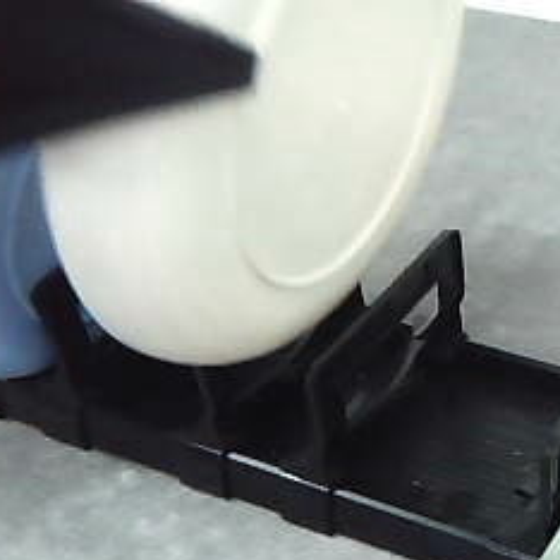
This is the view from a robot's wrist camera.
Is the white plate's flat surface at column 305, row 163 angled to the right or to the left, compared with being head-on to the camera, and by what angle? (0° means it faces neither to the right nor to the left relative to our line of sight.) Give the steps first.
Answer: Normal (right, down, forward): [0.61, 0.34, -0.71]
Result: 41° right
